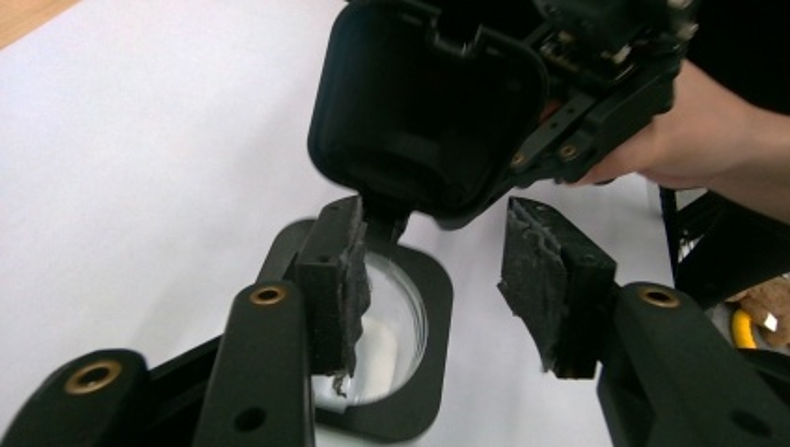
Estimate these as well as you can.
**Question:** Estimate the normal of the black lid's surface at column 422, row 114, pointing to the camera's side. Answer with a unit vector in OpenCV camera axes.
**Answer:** [-0.11, 0.58, -0.80]

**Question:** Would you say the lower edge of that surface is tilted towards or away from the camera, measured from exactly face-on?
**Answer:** away

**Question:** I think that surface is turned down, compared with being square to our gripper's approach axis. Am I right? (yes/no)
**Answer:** yes

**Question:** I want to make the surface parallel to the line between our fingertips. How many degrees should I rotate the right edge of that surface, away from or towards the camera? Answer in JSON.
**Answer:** {"turn": "away", "degrees": 6}

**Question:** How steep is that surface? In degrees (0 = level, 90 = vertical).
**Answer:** 72 degrees

